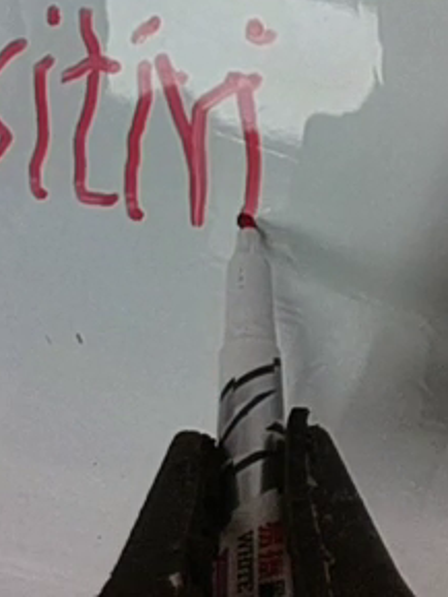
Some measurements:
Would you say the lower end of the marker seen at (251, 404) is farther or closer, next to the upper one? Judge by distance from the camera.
closer
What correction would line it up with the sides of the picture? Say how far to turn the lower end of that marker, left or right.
turn it 1 deg left
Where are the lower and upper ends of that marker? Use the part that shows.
(253, 596) and (248, 213)
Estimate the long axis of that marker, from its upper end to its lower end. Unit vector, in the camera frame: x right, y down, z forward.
[-0.03, 0.54, -0.84]
